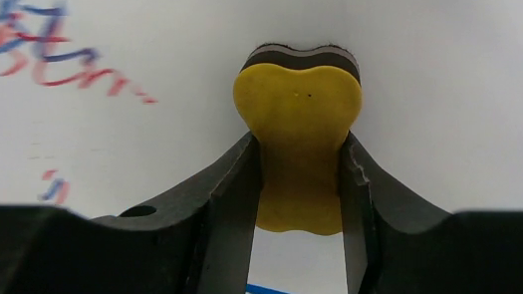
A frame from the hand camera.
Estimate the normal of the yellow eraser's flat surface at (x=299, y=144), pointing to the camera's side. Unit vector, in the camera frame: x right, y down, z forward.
x=-0.16, y=0.61, z=-0.78
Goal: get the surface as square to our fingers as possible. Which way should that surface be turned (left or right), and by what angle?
Turn it right by 2°
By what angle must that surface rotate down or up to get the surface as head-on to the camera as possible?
Turn it up by 37°
